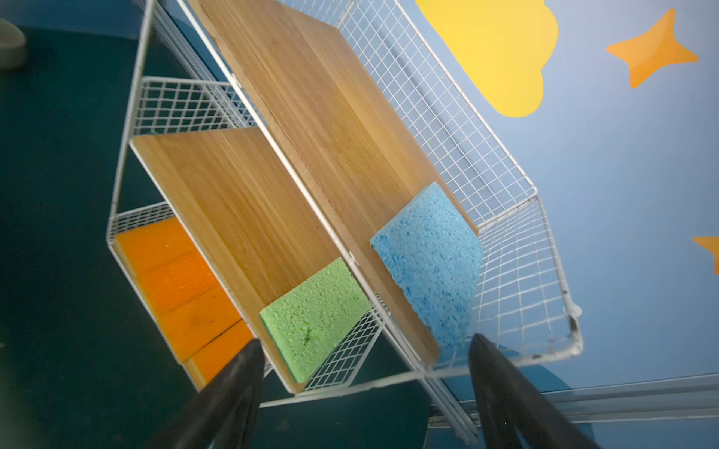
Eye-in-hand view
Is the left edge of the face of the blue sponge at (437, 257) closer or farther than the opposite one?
Closer

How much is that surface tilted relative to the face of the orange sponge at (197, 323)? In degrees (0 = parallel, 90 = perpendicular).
2°

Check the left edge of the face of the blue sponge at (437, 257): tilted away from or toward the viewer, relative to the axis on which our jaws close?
Toward

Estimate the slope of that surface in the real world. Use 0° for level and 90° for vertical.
1°

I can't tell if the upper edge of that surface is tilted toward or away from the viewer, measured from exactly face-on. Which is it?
Away

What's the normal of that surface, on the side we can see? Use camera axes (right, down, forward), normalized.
x=0.62, y=-0.46, z=-0.63

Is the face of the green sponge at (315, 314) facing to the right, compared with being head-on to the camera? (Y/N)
Y

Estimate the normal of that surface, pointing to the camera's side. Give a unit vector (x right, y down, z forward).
x=0.59, y=-0.48, z=-0.65

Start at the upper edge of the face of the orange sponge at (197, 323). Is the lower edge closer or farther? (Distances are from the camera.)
Closer

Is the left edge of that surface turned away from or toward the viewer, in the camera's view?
Toward

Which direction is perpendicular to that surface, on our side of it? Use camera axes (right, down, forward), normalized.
x=0.60, y=-0.46, z=-0.65

